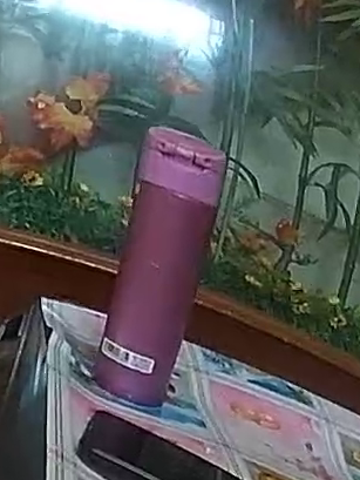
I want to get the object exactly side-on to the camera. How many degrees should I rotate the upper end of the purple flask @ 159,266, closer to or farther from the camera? turn it 7 degrees farther from the camera
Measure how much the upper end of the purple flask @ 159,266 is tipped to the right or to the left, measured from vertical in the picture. 12 degrees to the right
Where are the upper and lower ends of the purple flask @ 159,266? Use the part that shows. 184,133 and 126,399
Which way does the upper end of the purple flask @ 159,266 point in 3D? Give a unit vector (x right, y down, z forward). [0.28, -0.96, -0.07]
